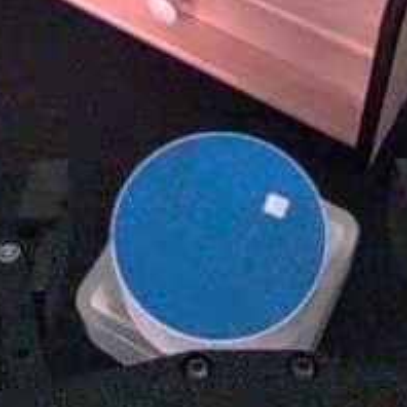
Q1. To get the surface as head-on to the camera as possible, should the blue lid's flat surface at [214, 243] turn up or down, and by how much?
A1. Turn it 18° down.

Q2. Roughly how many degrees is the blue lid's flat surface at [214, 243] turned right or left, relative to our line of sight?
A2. 2° left.

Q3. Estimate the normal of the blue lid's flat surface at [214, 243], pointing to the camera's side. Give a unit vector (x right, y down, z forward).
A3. (-0.05, -0.35, -0.94)

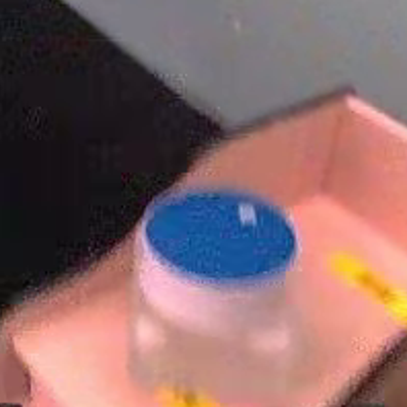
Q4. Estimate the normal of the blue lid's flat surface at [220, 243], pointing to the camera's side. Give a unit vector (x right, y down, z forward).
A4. (0.06, -0.82, -0.57)

